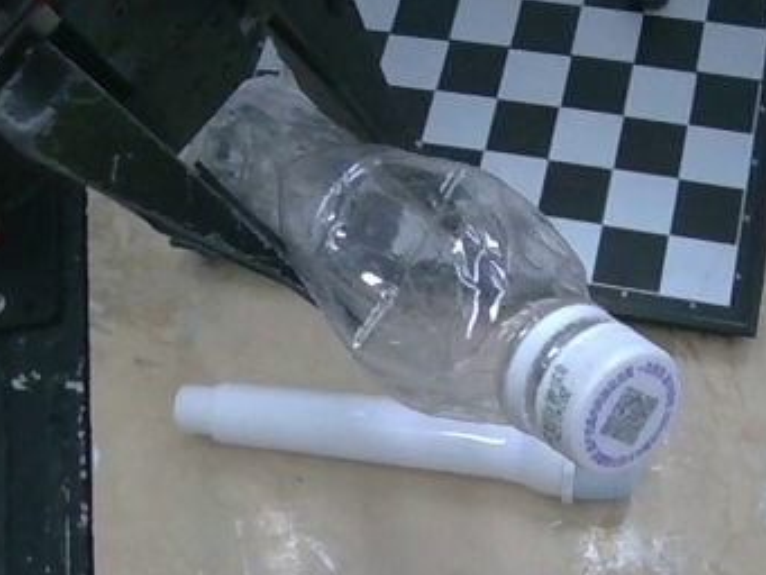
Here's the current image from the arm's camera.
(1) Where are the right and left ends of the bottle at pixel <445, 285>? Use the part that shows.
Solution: <656, 444> and <212, 110>
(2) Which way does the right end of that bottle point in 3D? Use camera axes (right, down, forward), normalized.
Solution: [0.56, 0.43, -0.71]
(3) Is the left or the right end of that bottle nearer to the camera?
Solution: the right end
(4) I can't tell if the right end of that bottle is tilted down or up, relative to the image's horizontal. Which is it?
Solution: down
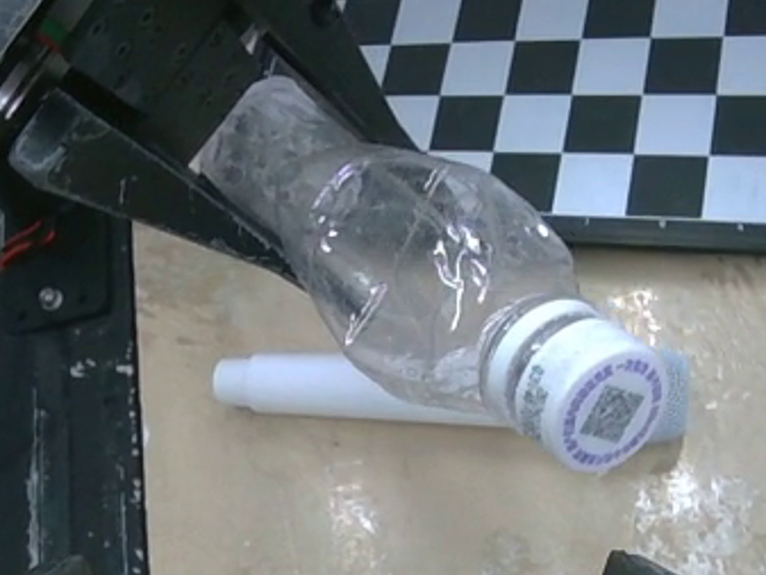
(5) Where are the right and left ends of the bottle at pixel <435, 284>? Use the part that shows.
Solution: <639, 447> and <224, 118>
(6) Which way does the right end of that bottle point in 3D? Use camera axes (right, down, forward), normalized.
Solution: [0.54, 0.45, -0.71]
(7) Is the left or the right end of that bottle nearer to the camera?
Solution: the right end
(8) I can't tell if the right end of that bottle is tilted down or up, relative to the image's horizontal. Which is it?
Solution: down
